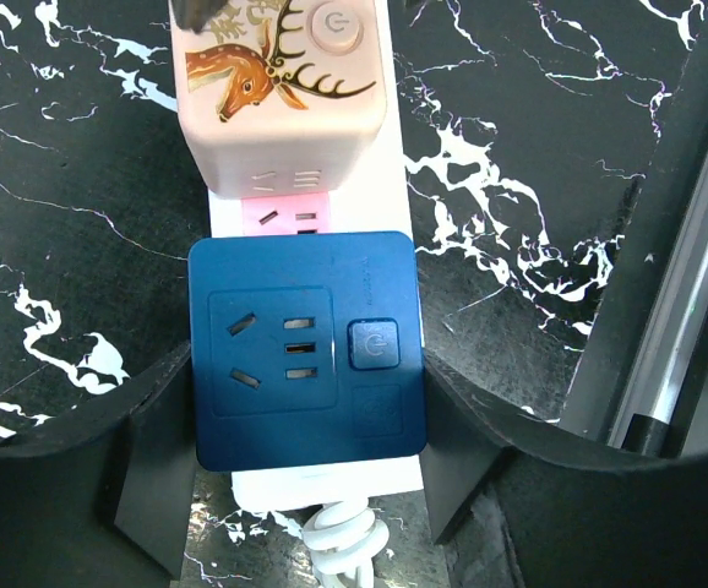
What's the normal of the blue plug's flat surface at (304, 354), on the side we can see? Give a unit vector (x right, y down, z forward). x=0.14, y=-0.06, z=-0.99
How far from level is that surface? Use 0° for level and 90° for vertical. 3°.
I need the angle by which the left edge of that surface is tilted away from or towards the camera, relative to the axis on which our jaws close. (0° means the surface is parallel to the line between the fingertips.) 4° towards.
